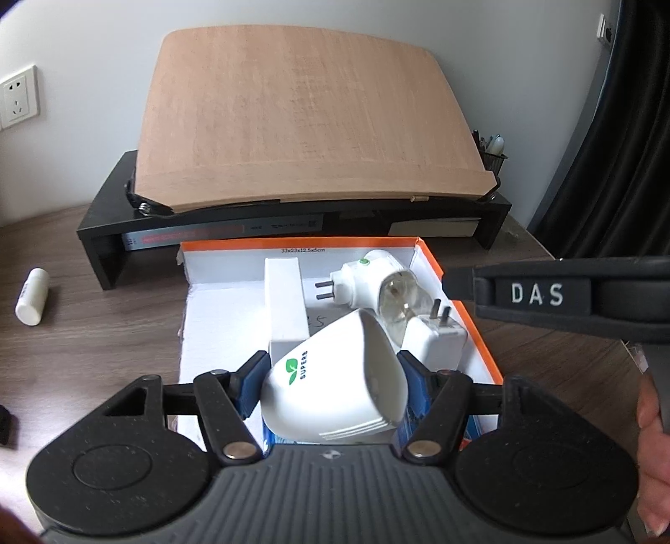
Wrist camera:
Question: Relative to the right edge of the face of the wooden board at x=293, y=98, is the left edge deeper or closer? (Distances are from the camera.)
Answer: Closer.

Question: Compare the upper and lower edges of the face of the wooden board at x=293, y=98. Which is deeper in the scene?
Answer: The upper edge.

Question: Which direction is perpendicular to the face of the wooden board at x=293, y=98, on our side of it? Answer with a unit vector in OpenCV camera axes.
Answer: x=0.28, y=-0.21, z=-0.93

